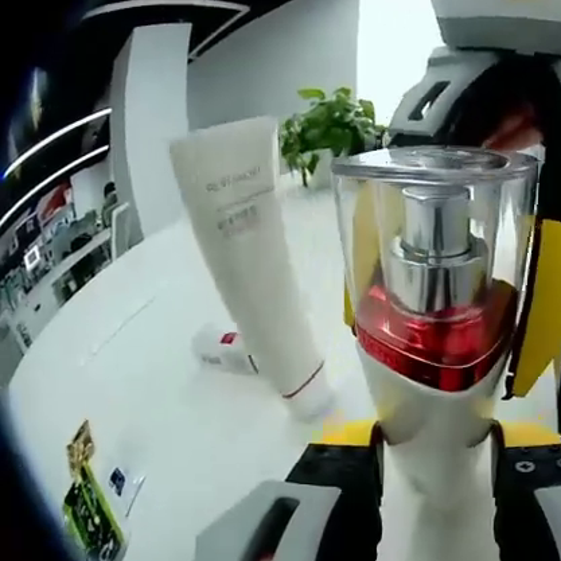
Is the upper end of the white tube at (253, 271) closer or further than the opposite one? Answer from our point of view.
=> closer
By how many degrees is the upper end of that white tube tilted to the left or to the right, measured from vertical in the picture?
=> to the left by 17 degrees
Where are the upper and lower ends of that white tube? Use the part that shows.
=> (224, 124) and (313, 409)
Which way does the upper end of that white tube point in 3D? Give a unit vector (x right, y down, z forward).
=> (-0.29, -0.88, -0.38)
